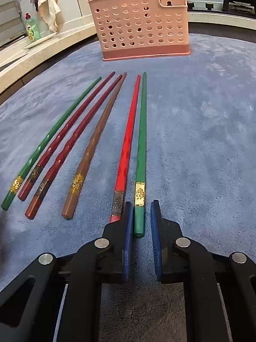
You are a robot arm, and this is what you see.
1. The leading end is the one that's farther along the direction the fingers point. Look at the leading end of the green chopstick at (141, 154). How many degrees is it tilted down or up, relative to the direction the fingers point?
up by 36 degrees
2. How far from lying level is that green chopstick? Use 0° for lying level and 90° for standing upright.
1 degree
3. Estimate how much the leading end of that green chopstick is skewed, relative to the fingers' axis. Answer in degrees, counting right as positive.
2
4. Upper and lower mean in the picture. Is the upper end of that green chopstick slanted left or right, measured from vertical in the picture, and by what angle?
right by 2 degrees
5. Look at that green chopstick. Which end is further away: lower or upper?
the upper end
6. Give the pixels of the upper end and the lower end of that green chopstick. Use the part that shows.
(145, 72) and (138, 237)
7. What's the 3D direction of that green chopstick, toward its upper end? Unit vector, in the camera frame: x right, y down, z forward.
x=0.08, y=-0.80, z=0.60
